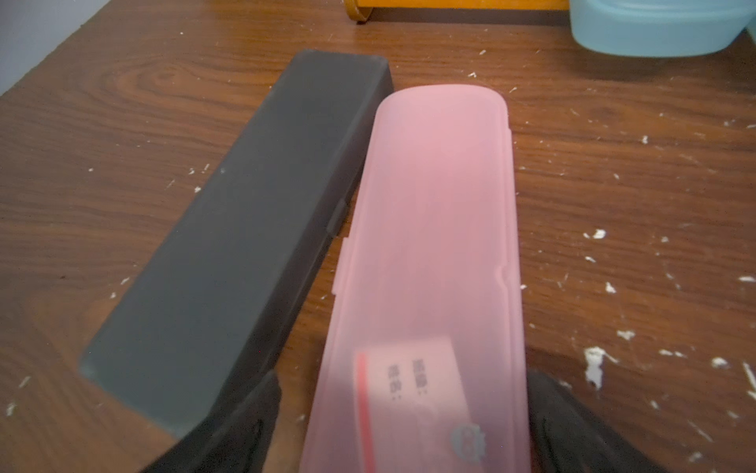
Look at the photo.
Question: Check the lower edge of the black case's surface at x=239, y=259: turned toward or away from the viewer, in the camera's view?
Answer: Toward the viewer.

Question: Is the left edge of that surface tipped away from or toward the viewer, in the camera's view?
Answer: Away from the viewer.

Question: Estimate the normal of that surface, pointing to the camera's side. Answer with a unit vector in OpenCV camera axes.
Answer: x=-0.18, y=-0.47, z=-0.86

